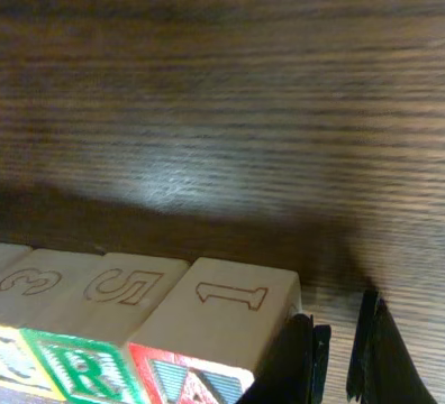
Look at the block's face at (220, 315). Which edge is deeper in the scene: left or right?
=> left
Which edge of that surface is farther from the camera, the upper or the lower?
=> upper
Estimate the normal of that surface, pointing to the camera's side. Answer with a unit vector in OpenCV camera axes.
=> x=-0.18, y=-0.83, z=-0.52
